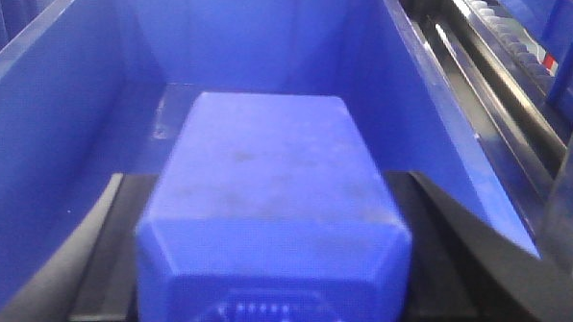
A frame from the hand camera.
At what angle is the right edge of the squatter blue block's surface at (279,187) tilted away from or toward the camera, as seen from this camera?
6° away.

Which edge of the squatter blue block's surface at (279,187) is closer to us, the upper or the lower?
Lower.

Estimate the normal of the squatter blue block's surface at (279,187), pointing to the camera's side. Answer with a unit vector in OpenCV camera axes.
x=0.07, y=-0.84, z=-0.53

